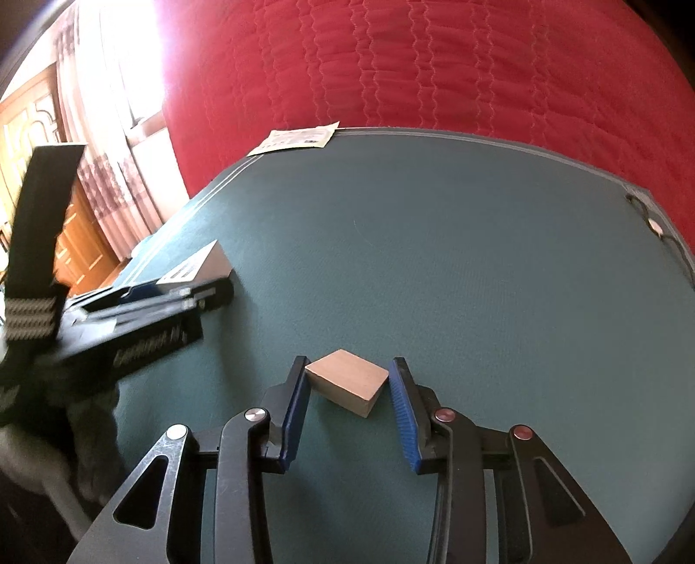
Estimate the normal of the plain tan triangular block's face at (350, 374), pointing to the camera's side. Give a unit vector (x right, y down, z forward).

x=0.17, y=-0.87, z=-0.45

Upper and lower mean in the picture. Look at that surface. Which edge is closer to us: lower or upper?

the lower edge

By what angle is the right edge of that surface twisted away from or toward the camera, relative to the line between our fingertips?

10° away from the camera

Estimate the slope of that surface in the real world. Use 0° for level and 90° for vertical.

27°

